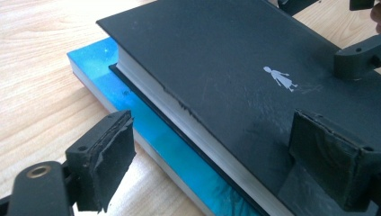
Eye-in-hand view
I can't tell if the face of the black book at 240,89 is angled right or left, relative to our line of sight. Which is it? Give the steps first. Normal (right, down, forward): x=0.19, y=-0.50, z=-0.84
Result: right
